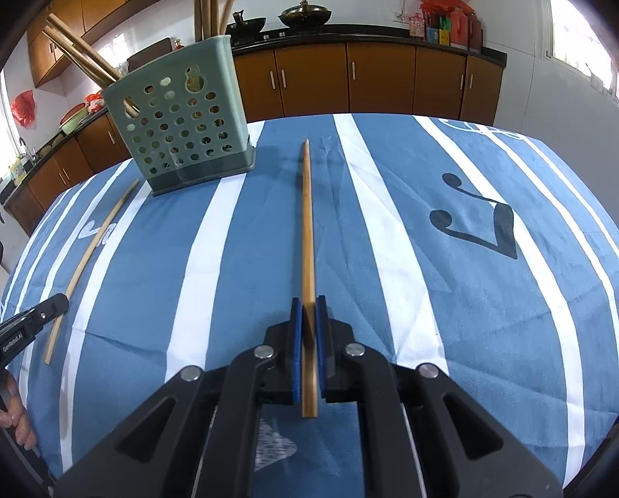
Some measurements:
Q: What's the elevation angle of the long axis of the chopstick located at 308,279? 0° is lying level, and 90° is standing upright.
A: 0°
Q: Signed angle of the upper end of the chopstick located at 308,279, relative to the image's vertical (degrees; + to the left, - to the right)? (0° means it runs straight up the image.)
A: 1
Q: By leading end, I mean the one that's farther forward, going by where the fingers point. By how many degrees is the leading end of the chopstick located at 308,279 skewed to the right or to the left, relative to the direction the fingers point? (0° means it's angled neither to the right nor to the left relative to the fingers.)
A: 1° left
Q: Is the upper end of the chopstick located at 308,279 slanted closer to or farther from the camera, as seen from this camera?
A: Farther
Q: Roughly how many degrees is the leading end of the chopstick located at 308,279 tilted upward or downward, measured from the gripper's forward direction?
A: 35° up
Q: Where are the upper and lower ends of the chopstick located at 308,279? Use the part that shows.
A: 305,139 and 311,417
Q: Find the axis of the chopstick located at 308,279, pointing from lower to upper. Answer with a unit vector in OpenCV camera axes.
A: (-0.02, -0.77, 0.63)
